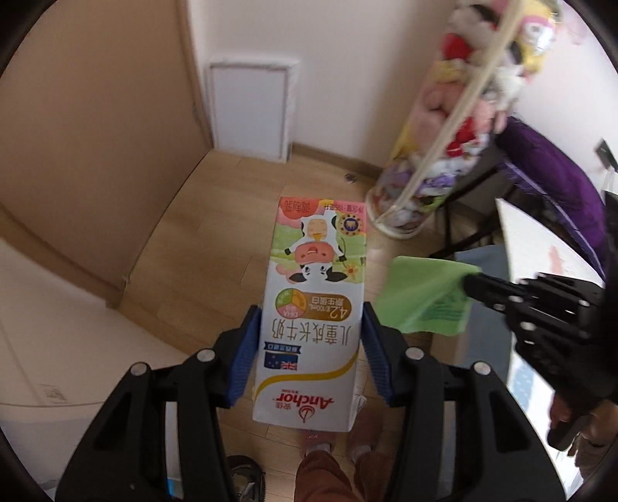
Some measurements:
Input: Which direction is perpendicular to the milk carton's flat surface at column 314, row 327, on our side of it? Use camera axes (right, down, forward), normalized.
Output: [-0.03, -0.31, -0.95]
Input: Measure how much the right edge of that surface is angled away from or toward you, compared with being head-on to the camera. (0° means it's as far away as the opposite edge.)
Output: Toward me by 1°
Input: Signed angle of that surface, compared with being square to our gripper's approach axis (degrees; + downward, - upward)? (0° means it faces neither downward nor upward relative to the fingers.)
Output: -34
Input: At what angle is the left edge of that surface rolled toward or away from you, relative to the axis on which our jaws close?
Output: Away from me by 3°
